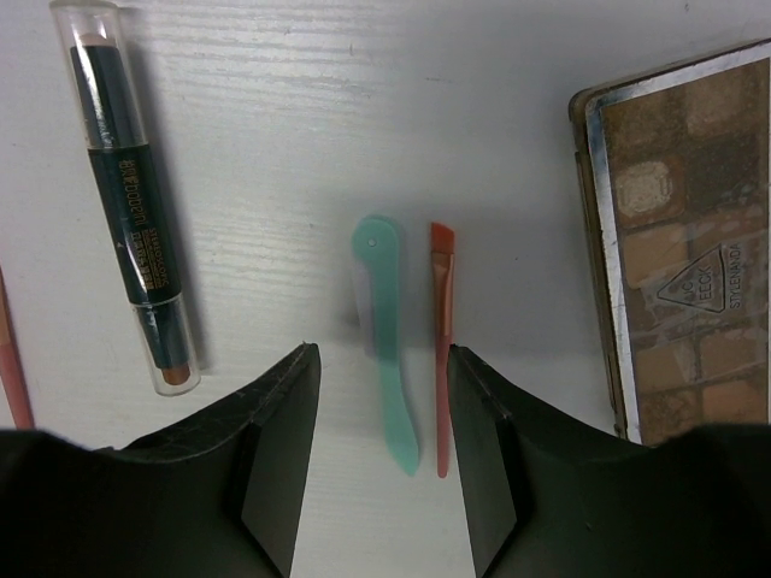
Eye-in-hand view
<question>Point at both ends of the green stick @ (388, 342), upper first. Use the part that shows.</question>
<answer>(372, 215) and (404, 476)</answer>
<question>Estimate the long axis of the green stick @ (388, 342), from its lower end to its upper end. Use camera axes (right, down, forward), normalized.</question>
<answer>x=-0.11, y=-0.91, z=-0.40</answer>
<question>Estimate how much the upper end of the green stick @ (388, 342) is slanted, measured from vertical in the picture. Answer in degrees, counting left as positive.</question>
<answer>7</answer>
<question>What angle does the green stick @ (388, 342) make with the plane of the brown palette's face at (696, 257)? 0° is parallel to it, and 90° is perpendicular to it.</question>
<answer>0 degrees</answer>
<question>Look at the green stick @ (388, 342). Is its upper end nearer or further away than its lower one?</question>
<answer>Nearer</answer>
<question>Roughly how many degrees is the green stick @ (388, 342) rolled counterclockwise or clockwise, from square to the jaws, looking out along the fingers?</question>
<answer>Counterclockwise by 6 degrees</answer>
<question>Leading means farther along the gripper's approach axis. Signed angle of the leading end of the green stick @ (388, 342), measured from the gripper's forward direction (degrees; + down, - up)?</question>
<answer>-65</answer>
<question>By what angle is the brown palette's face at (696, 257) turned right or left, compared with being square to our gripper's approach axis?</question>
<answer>Left by 2 degrees</answer>
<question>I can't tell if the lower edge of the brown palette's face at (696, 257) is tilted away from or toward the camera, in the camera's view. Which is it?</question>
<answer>Away from the camera</answer>
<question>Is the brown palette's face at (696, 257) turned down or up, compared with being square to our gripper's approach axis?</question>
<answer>Up</answer>
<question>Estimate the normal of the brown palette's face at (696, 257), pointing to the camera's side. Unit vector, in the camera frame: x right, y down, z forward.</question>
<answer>x=-0.04, y=0.41, z=-0.91</answer>
